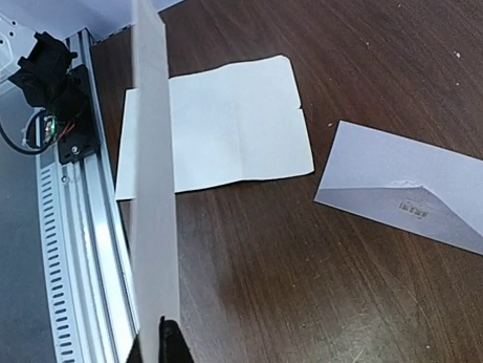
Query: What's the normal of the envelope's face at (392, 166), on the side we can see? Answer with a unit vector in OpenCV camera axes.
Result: x=-0.17, y=-0.40, z=-0.90
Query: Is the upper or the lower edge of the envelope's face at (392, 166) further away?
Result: the upper edge
